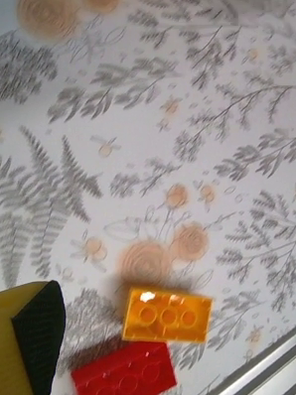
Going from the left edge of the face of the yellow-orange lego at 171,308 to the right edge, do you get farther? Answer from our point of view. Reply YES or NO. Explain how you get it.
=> Normal (right, down, forward): [0.33, -0.02, -0.94]
Result: YES
